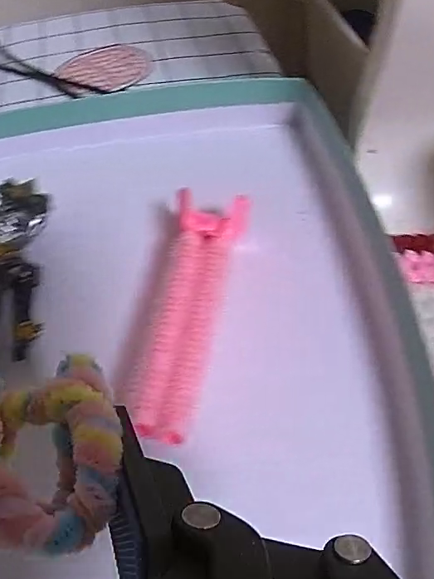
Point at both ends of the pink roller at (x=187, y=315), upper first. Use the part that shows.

(x=218, y=190) and (x=150, y=438)

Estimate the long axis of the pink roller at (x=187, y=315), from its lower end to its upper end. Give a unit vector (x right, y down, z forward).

x=0.20, y=-0.82, z=0.54

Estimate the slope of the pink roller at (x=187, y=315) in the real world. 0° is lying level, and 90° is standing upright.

0 degrees

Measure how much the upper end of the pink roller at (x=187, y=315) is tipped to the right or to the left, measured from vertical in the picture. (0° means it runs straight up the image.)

15 degrees to the right

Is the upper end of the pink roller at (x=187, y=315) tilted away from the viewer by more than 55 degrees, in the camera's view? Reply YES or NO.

NO

